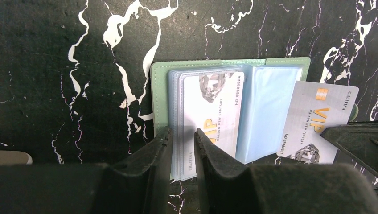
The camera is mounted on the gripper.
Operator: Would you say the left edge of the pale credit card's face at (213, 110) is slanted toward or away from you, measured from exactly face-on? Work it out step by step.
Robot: Normal (right, down, forward): [0.44, 0.32, -0.84]
Result: toward me
